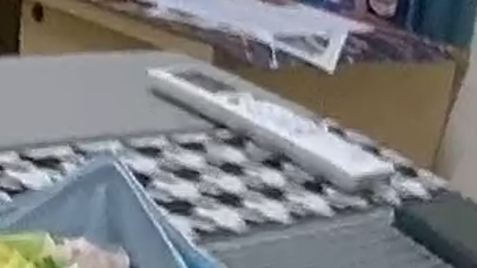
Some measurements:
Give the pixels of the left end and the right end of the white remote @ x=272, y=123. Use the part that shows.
x=152, y=65 and x=389, y=186

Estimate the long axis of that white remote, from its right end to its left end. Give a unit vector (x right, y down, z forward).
x=-0.71, y=-0.35, z=0.61

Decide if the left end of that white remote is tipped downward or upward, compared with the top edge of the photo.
upward

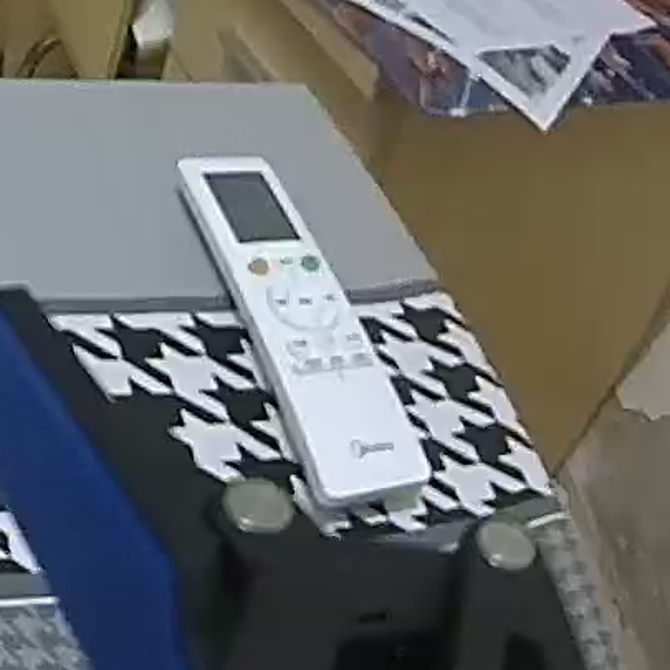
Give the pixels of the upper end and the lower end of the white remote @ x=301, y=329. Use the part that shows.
x=204, y=144 and x=383, y=519

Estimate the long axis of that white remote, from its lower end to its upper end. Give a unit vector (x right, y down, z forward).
x=-0.42, y=-0.71, z=0.57

